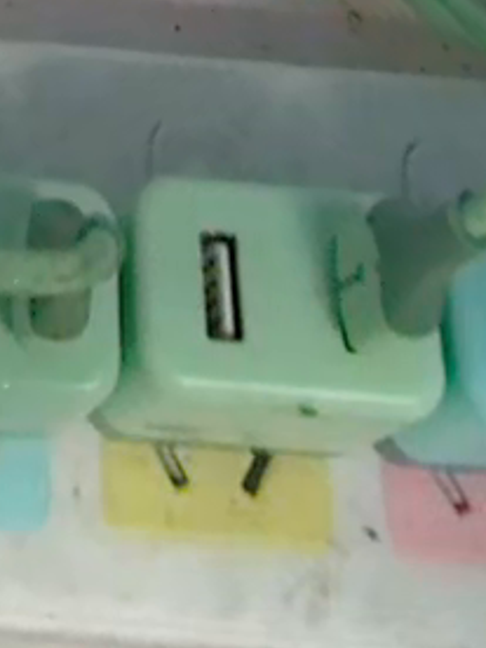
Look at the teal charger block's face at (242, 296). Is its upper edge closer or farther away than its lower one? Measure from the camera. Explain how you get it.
Normal (right, down, forward): [0.19, -0.24, -0.95]
Result: farther away
